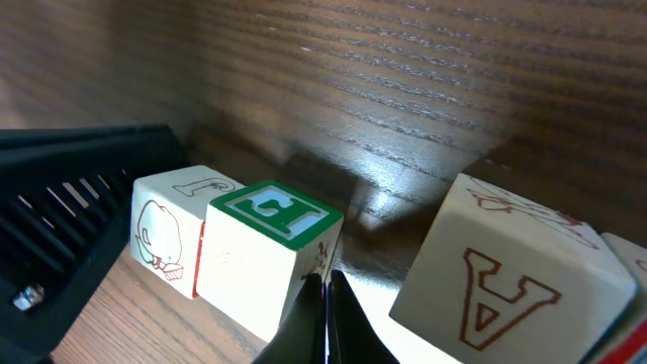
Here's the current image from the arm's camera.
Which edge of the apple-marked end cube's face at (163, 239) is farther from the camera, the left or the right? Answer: the left edge
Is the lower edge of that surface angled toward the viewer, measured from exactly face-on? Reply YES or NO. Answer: NO
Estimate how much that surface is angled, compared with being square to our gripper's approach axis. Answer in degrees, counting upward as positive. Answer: 11
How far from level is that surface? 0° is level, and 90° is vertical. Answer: 0°
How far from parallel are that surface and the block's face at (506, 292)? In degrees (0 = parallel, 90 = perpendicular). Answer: 2°
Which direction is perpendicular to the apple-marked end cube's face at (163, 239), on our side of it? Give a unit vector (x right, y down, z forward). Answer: [-0.46, 0.20, -0.86]
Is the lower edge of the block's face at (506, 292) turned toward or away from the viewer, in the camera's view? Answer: away from the viewer
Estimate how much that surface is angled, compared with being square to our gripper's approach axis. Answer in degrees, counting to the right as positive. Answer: -29
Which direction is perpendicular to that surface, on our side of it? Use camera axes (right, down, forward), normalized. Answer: [-0.47, 0.16, -0.87]
